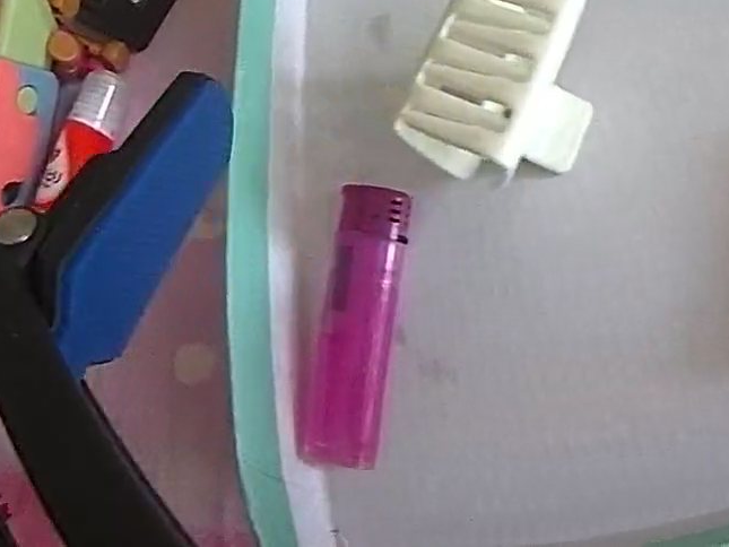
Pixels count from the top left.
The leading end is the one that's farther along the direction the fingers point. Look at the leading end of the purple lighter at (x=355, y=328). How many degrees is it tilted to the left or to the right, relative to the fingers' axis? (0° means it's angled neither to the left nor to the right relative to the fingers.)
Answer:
Right by 7°.
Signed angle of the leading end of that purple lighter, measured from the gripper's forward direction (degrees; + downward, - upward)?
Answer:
-35
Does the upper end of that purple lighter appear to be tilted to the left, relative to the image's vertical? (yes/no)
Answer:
No.
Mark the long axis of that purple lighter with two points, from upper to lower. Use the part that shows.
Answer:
(x=380, y=186) and (x=334, y=468)
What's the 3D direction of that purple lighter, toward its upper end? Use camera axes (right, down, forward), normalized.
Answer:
x=0.18, y=-0.98, z=0.10
